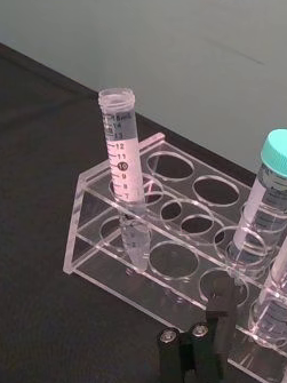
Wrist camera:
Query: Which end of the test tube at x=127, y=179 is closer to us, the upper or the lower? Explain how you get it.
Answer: Ends: upper x=115, y=88; lower x=140, y=271
Axis, lower to upper (right, down, forward): (-0.12, -0.86, -0.50)
Result: The upper end
